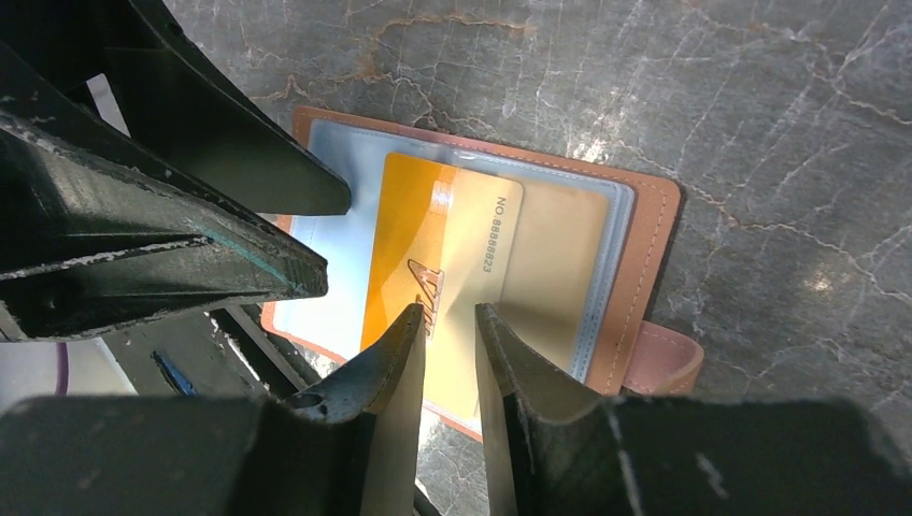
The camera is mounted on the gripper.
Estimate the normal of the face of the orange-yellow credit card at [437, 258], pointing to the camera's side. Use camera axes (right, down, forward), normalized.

(-0.53, 0.16, -0.83)

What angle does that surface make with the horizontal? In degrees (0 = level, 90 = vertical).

2°

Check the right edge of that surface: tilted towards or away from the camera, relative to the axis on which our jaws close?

towards the camera

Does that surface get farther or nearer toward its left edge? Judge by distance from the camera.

farther

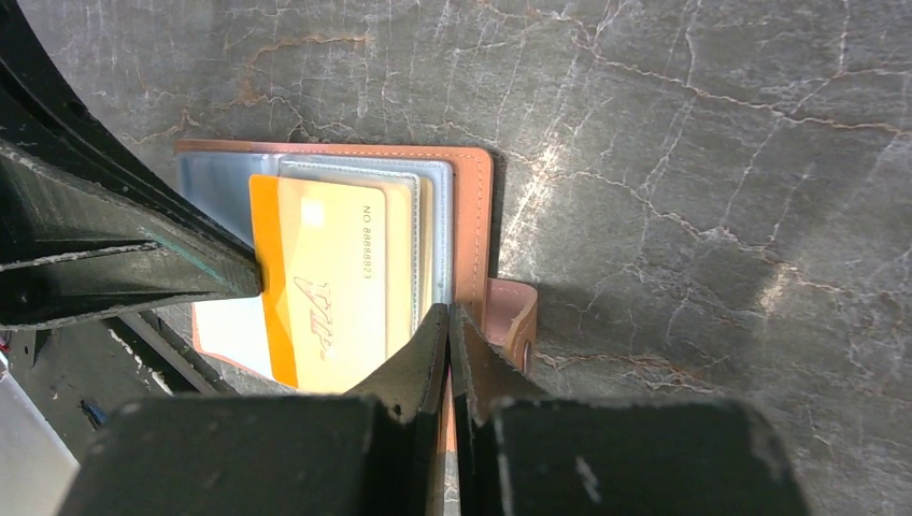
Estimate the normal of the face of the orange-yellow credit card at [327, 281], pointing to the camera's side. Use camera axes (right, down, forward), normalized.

(-0.36, 0.27, -0.89)

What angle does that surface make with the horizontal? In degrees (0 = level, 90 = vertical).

12°

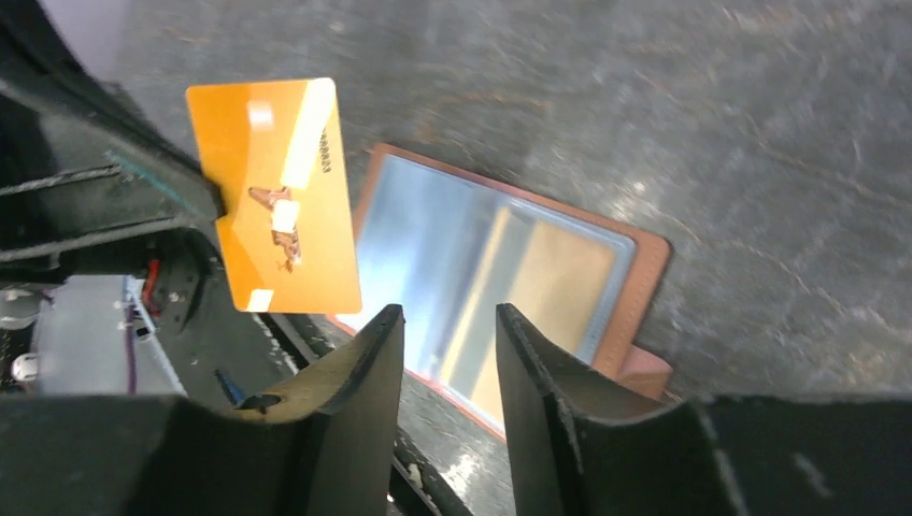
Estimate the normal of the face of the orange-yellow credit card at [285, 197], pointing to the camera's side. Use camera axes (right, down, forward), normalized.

(-0.13, 0.33, -0.94)

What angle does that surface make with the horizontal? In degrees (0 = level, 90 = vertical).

35°

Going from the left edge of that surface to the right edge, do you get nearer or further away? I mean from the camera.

nearer

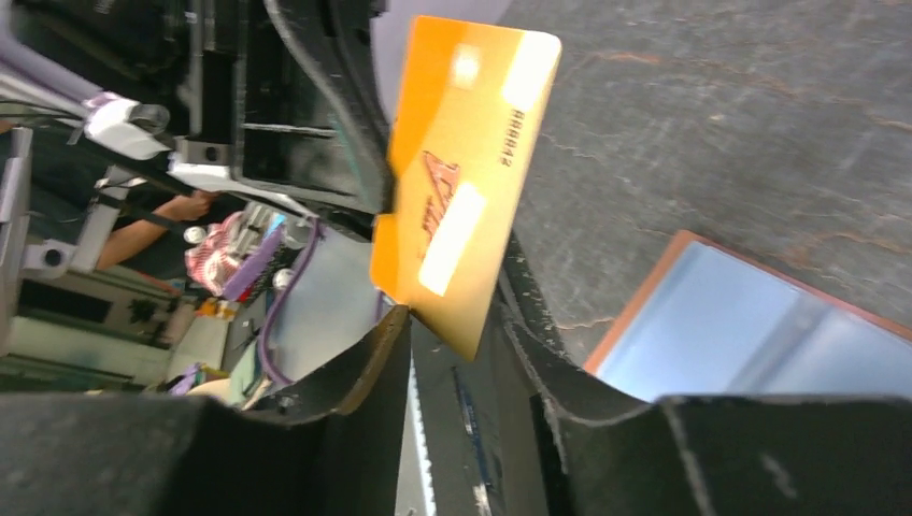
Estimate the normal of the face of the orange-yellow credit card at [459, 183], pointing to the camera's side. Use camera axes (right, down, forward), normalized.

(-0.71, 0.07, -0.70)

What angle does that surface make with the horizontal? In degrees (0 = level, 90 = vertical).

27°

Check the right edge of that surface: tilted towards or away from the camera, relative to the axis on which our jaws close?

towards the camera

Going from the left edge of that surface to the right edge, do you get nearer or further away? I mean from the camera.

nearer

